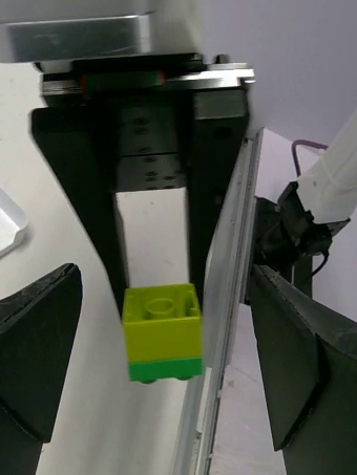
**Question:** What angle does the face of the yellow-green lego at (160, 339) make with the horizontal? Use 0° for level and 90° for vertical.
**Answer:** 54°.

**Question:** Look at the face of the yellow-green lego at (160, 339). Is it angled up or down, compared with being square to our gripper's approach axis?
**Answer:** Up.

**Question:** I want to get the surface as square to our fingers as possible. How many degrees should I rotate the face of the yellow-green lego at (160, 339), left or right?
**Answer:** Turn it 6° left.

